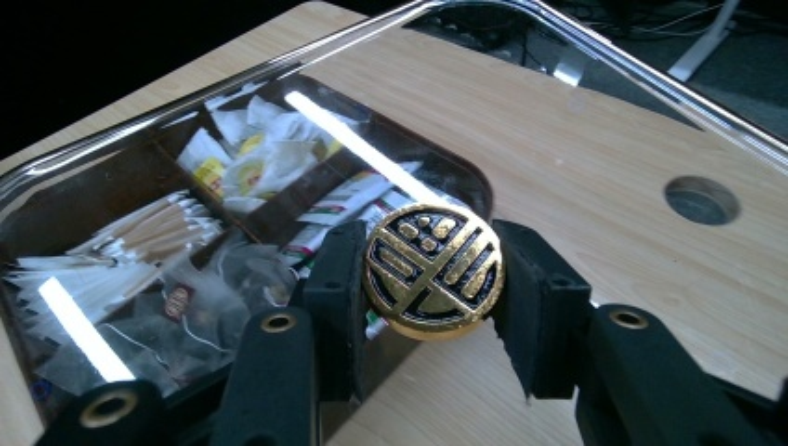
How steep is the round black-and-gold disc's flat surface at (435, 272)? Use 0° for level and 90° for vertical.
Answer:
8°.
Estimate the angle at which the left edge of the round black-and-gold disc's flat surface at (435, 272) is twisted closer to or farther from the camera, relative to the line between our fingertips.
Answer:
Farther from the camera by 4°.
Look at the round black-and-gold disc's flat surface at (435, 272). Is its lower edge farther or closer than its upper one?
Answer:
Closer.
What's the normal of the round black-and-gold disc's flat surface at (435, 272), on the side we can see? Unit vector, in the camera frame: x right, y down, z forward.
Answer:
[-0.05, -0.51, -0.86]
